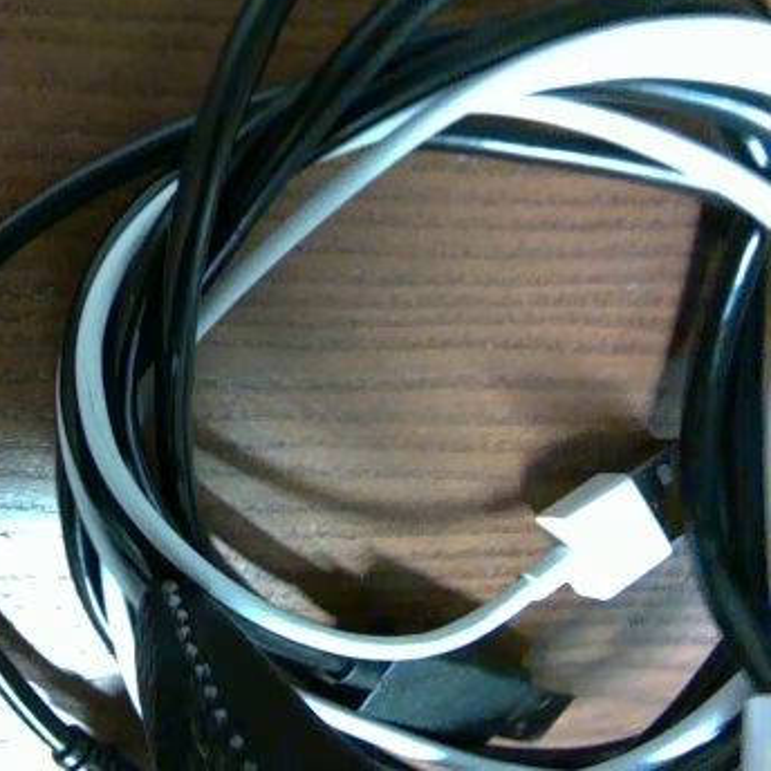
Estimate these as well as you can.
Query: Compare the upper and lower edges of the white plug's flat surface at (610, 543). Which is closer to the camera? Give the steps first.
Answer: Normal (right, down, forward): [0.44, 0.29, -0.85]
Result: The upper edge
